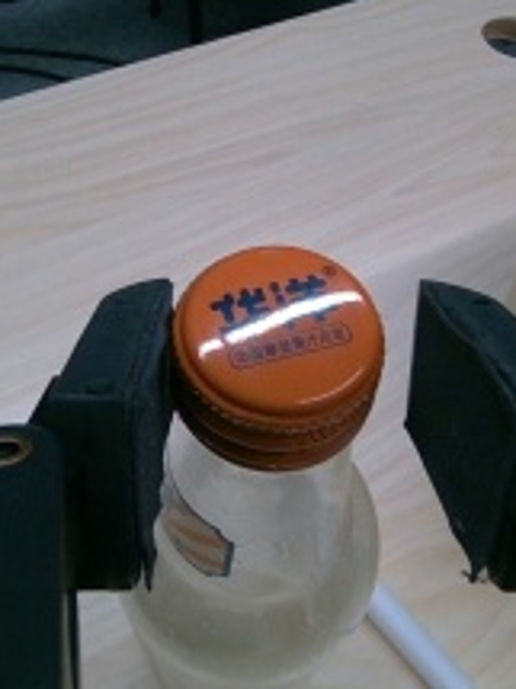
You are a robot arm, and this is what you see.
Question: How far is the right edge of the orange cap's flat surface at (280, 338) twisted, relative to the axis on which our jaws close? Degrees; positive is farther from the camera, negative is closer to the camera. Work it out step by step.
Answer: Normal (right, down, forward): [0.04, -0.59, -0.81]
Line between the fingertips: [1.00, 0.00, 0.03]
Result: 1

